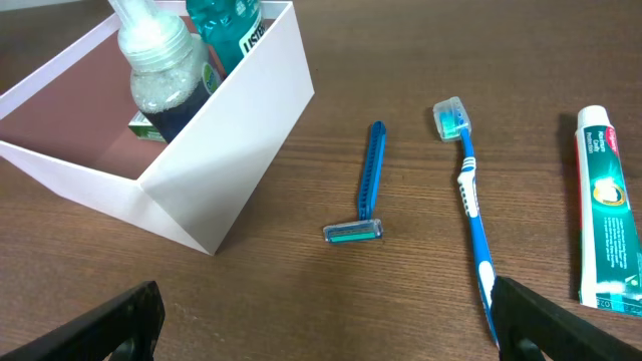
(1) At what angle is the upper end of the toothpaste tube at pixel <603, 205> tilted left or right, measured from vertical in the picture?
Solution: Left by 7°
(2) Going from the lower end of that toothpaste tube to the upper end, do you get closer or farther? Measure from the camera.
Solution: Farther
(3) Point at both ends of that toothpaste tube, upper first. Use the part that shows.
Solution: <591, 105> and <616, 312>
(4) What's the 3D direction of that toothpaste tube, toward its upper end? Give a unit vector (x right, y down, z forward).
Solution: (0.32, -0.82, 0.48)
